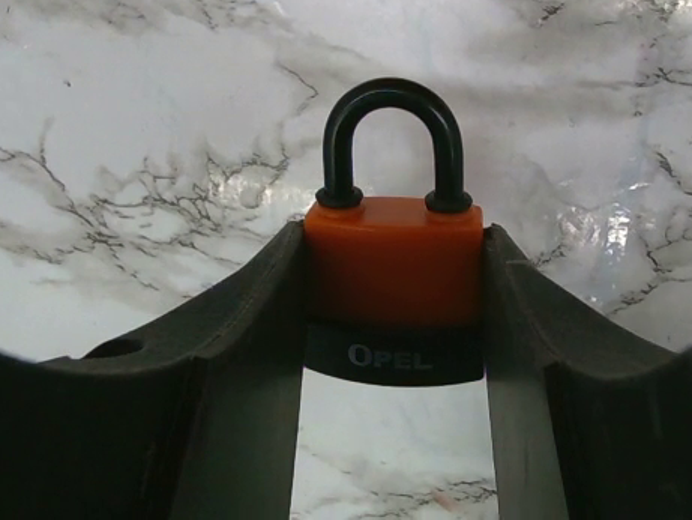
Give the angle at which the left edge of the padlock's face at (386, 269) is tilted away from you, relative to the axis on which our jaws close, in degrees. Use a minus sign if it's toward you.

4

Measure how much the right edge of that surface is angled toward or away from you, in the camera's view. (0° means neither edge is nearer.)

8° toward

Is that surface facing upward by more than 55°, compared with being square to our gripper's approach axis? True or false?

false

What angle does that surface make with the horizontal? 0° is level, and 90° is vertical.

5°

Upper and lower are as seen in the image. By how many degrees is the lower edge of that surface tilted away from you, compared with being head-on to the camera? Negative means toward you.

19

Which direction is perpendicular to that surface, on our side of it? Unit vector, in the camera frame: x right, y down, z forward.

[-0.20, 0.31, -0.93]

